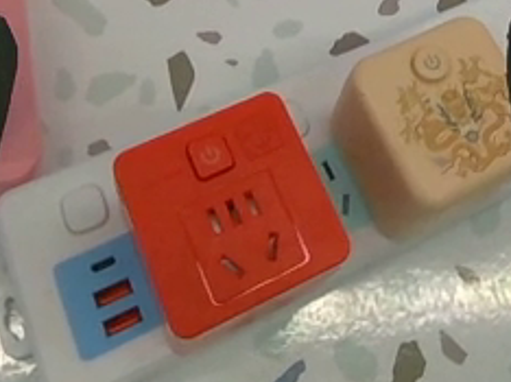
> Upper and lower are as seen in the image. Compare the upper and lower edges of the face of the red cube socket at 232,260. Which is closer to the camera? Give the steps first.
Normal (right, down, forward): [0.08, -0.22, -0.97]
Result: lower
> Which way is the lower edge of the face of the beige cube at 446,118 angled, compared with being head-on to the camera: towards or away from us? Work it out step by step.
Normal (right, down, forward): [0.06, -0.23, -0.97]
Result: towards
